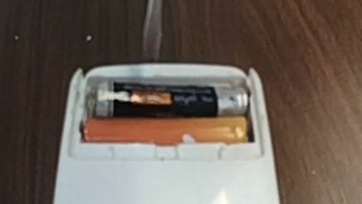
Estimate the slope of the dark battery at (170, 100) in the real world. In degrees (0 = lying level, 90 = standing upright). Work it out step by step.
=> Ends: right (248, 102); left (93, 98)
Axis, left to right (right, down, forward): (1.00, 0.03, 0.02)
Up: (-0.18, -0.52, -0.84)
Result: 12°
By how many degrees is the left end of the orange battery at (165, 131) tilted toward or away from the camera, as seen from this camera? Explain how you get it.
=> Ends: left (83, 131); right (247, 129)
Axis, right to left (right, down, forward): (-1.00, 0.01, -0.10)
Result: Toward by 4°
